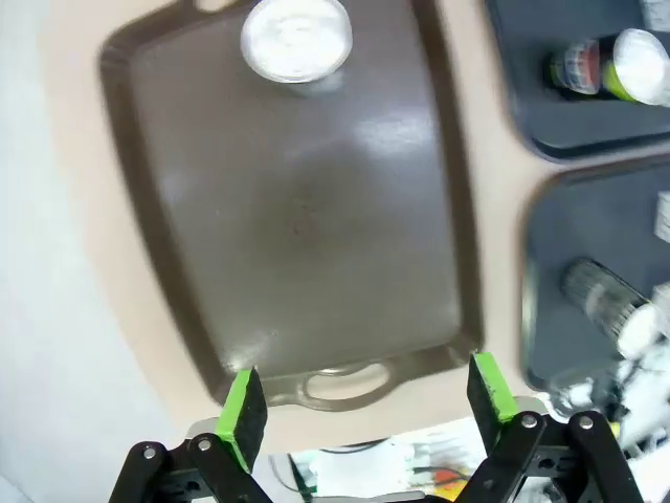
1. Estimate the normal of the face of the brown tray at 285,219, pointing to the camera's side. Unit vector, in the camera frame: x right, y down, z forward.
x=0.00, y=0.34, z=-0.94
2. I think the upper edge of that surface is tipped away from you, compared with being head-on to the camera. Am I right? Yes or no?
No.
